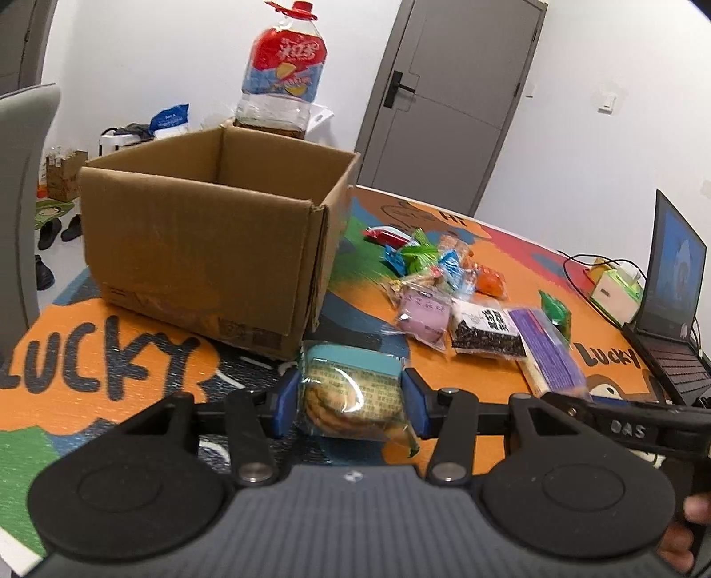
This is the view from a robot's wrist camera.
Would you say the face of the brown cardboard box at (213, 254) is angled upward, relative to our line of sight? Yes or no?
no
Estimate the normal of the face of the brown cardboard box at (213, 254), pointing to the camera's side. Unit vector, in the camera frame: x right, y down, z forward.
[-0.05, 0.54, -0.84]
